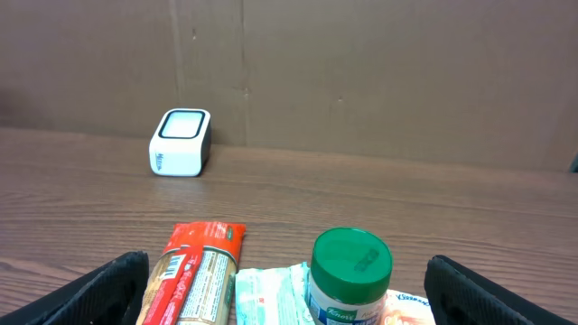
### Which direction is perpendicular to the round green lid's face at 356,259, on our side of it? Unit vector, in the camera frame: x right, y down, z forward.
(0.01, -0.85, -0.53)

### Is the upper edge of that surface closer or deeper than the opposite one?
deeper

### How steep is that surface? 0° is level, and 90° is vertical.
6°

